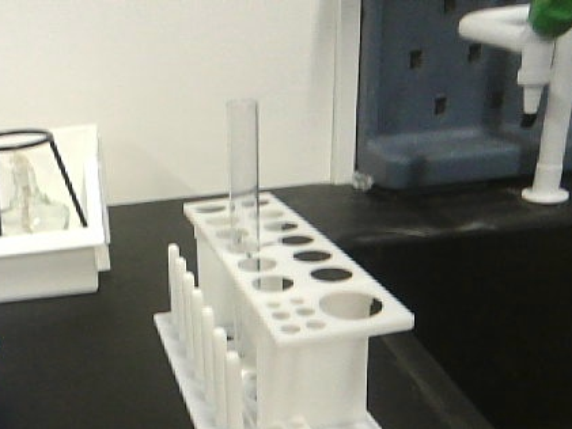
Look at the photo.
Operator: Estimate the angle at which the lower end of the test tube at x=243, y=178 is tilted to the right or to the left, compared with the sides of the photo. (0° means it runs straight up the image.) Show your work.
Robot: Ends: lower x=244, y=254; upper x=242, y=99
Result: 1 degree right.
